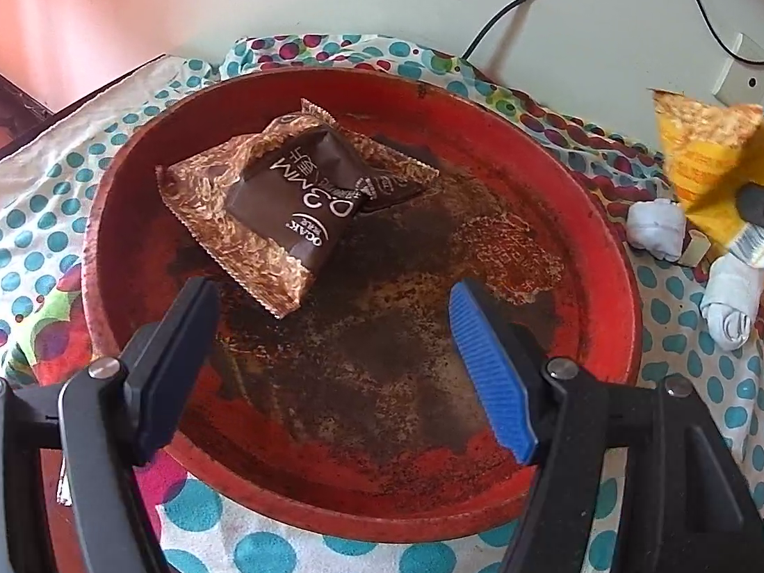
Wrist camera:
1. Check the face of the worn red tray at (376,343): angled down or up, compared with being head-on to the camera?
up
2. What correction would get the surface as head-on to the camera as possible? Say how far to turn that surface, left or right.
turn it 16 deg left
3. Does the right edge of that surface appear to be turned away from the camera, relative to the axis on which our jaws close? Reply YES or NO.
YES
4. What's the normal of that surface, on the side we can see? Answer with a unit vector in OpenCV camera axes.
[0.25, -0.55, -0.80]
